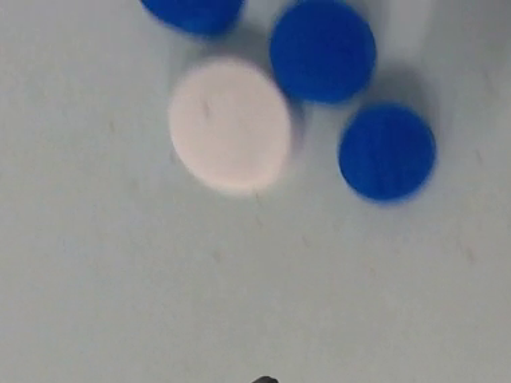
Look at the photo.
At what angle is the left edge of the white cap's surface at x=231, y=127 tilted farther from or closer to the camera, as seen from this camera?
farther by 20 deg
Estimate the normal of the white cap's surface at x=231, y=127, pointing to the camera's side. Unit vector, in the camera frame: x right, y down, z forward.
(-0.31, 0.12, -0.94)
